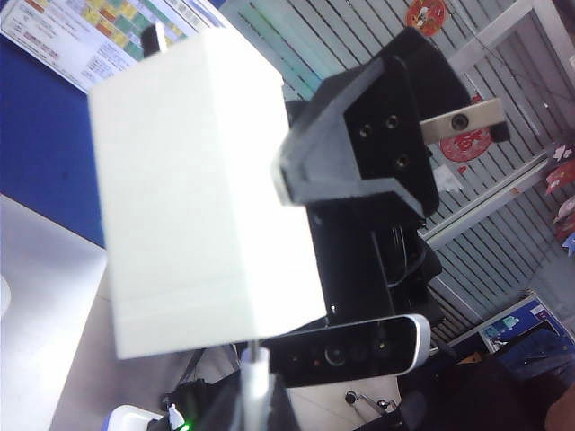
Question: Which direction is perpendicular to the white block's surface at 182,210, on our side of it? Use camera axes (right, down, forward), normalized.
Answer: [-0.37, -0.10, -0.92]

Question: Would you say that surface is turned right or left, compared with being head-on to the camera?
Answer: left

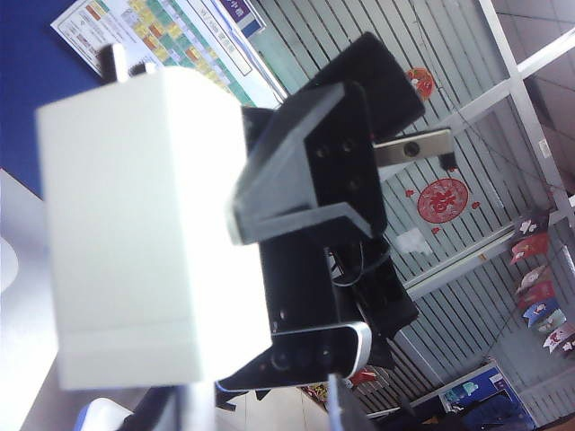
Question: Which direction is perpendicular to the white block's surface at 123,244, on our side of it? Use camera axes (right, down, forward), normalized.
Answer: [-0.28, -0.05, -0.96]

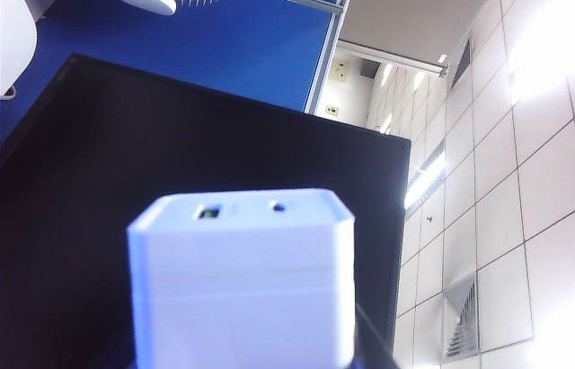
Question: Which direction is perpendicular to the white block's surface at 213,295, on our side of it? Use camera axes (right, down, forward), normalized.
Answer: [0.13, 0.15, -0.98]

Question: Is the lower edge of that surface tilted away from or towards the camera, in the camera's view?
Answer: away from the camera

